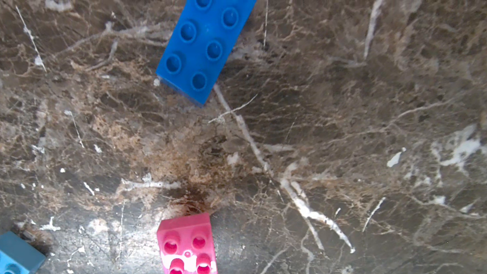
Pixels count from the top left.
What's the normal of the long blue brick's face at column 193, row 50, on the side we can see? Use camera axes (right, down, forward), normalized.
x=0.22, y=-0.03, z=-0.98
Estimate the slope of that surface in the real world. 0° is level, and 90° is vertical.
3°
